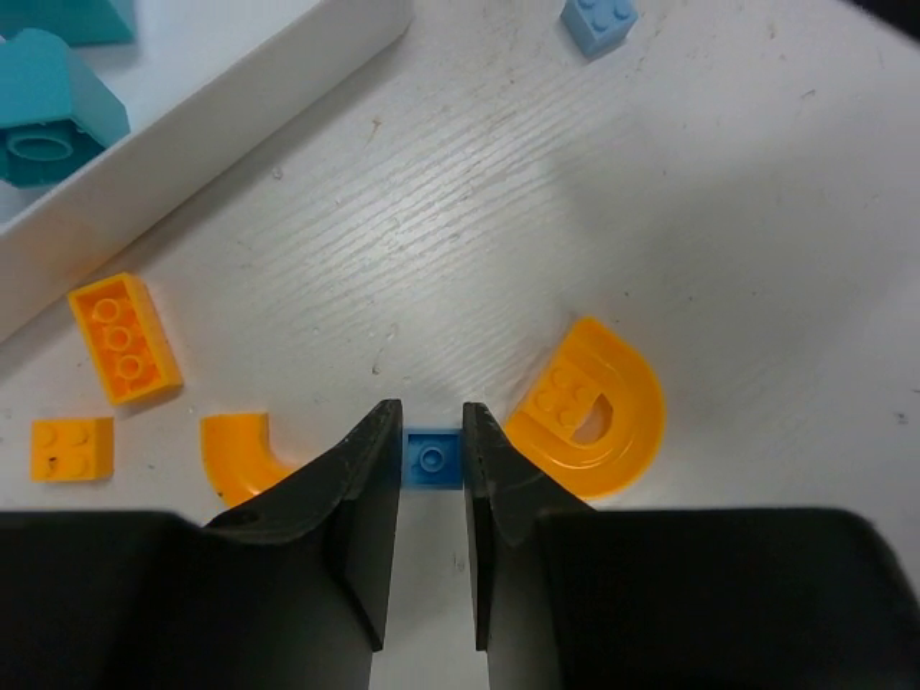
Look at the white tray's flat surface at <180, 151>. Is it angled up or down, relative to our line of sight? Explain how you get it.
Normal (right, down, forward): (0.65, 0.76, 0.01)
Result: Down

